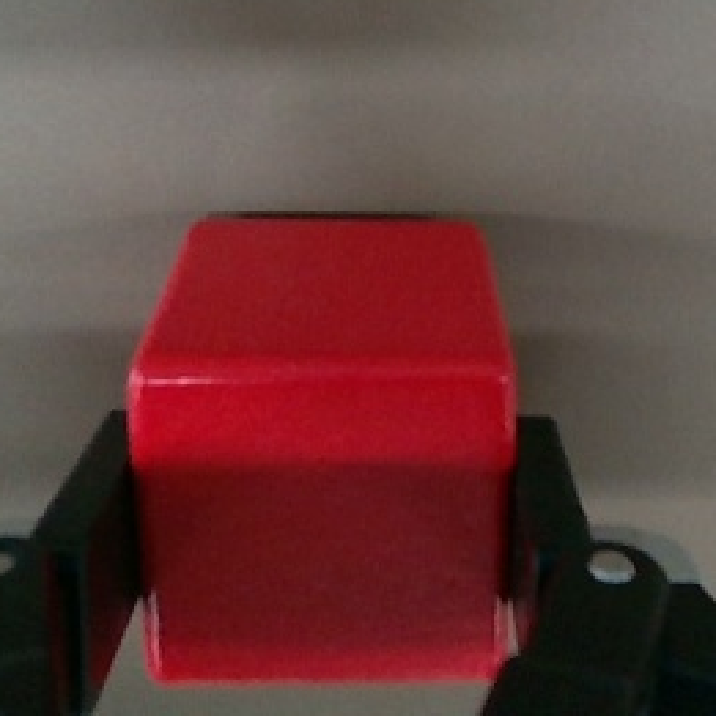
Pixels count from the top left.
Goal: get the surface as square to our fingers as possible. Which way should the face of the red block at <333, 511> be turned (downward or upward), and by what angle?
Turn it upward by 6°
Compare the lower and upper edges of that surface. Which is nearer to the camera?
The upper edge
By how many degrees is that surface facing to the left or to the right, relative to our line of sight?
To the left by 2°
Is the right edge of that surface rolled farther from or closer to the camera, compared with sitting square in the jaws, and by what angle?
Farther from the camera by 1°
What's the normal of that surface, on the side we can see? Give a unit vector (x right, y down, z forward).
x=-0.02, y=0.44, z=-0.90
